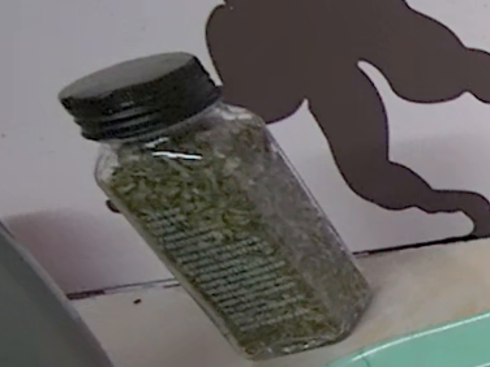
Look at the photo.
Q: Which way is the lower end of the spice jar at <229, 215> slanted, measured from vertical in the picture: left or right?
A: right
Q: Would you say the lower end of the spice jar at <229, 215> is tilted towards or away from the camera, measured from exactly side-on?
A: away
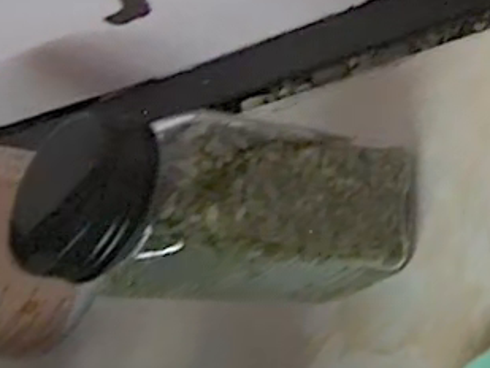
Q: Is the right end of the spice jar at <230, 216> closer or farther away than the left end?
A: farther away
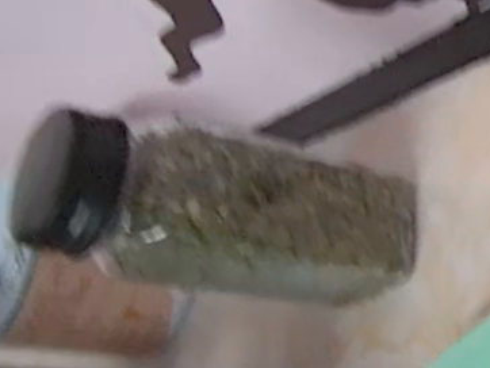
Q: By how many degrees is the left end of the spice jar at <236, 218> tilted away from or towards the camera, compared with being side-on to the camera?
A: 20° towards
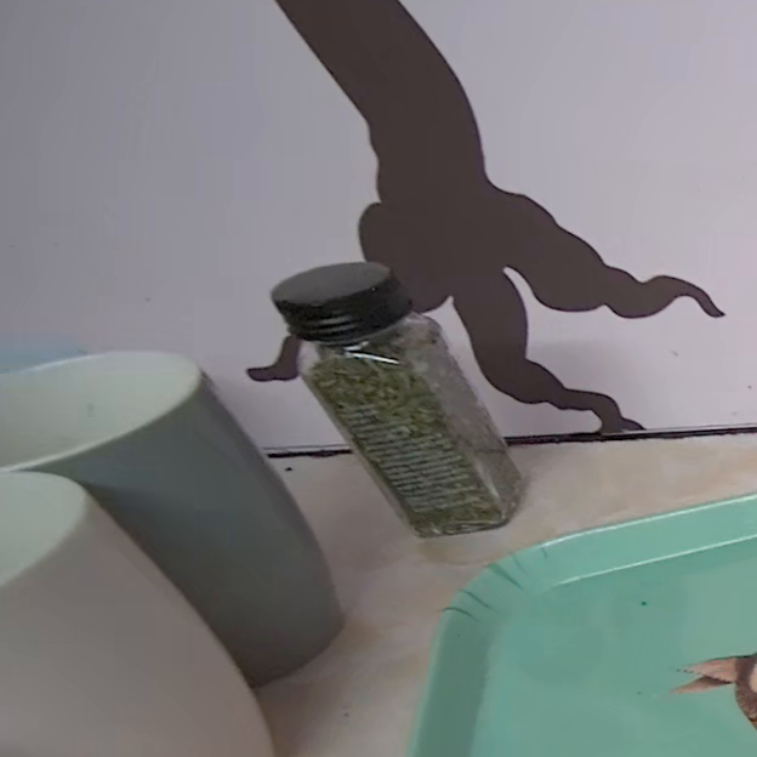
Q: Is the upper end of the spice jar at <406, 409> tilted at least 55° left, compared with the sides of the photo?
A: no
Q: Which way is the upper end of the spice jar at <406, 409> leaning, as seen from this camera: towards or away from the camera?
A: towards
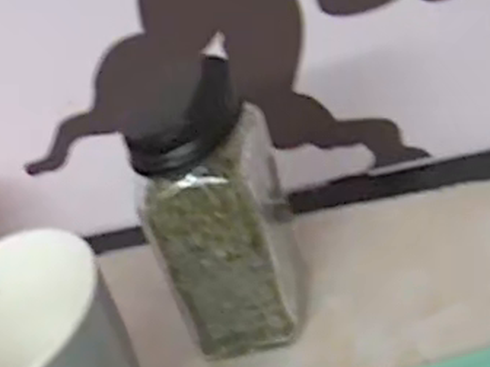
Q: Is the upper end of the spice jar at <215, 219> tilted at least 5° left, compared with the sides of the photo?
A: yes
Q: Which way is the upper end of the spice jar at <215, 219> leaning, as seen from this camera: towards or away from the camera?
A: towards
